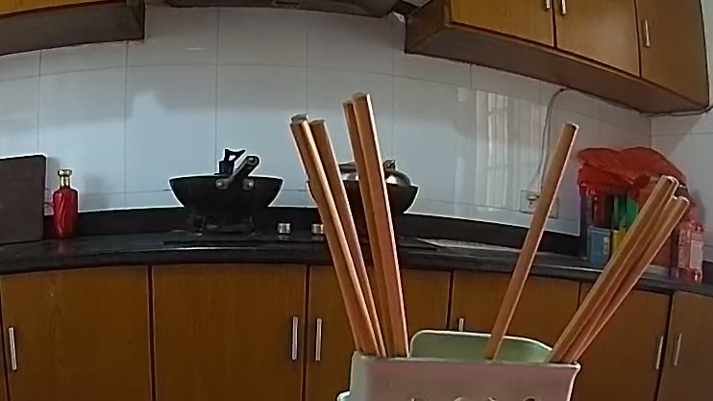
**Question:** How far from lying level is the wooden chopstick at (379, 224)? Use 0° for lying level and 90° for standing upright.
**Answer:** 58 degrees.

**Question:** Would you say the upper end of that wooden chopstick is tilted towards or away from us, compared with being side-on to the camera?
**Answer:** Towards us.

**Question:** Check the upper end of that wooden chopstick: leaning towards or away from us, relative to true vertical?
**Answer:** Towards us.

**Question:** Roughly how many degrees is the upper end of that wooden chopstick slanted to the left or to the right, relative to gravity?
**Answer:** To the left by 13 degrees.

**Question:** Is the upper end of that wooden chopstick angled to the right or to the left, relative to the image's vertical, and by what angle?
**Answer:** To the left by 10 degrees.

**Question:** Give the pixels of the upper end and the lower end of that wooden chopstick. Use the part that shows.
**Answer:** (352, 94) and (400, 356)

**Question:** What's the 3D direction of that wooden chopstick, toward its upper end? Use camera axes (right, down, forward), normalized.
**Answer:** (-0.17, -0.88, -0.45)

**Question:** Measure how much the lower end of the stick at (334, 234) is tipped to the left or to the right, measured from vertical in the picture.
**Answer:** To the right by 17 degrees.

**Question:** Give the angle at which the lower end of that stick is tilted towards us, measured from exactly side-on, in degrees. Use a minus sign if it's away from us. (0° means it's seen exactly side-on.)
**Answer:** -23

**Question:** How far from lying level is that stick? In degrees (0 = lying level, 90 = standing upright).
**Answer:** 63 degrees.

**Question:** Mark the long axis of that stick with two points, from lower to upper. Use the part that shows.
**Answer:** (368, 355) and (297, 116)

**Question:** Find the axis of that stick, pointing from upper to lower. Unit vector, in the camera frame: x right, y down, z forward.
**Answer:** (0.24, 0.92, 0.32)

